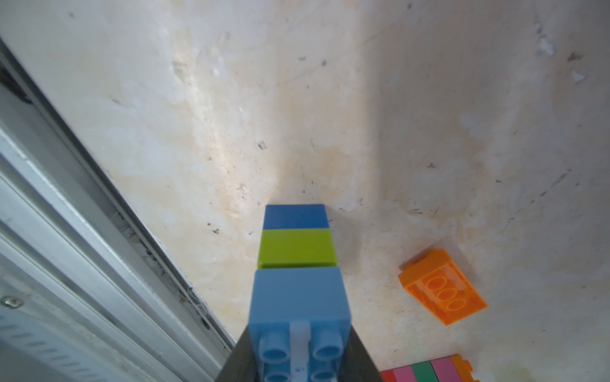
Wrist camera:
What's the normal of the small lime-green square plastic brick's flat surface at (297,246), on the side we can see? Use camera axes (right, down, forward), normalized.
[0.02, -0.81, -0.59]
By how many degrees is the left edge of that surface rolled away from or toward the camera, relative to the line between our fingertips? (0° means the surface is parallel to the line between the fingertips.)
0°.
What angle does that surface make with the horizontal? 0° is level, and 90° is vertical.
84°.
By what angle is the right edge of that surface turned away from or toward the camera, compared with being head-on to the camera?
0°.
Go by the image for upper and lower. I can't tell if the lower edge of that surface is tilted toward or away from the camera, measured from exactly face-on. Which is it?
Toward.
